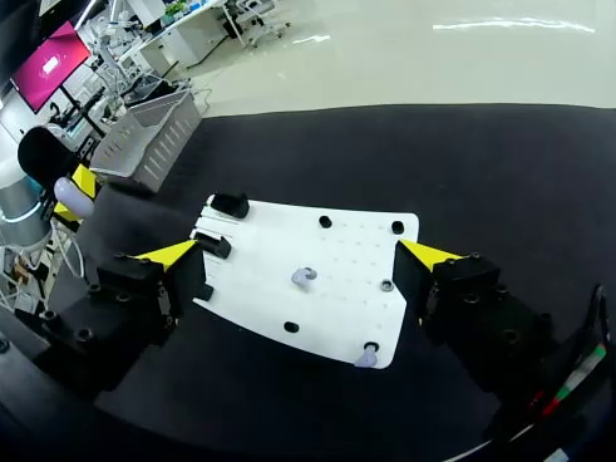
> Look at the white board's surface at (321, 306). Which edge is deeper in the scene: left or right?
The left edge
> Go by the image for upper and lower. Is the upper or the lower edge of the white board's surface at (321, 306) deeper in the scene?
The upper edge
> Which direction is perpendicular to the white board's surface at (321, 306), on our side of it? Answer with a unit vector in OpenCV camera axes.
[-0.36, -0.41, -0.84]
